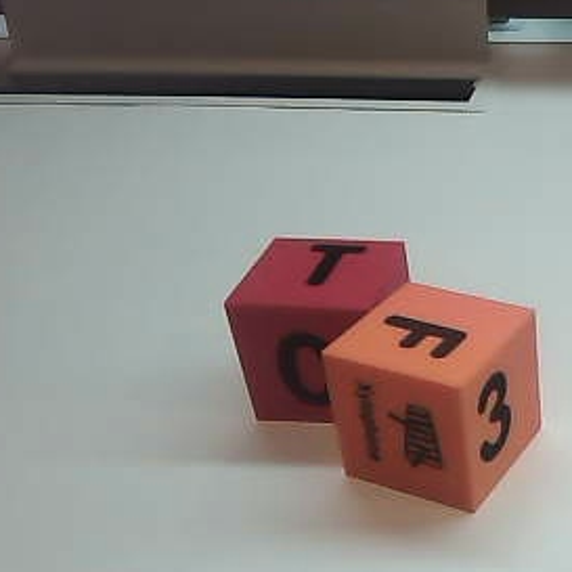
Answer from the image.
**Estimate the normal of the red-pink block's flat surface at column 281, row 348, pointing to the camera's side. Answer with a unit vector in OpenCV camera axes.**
[-0.34, 0.49, -0.80]

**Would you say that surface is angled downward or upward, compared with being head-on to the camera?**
downward

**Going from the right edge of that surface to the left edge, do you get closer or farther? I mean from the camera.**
farther

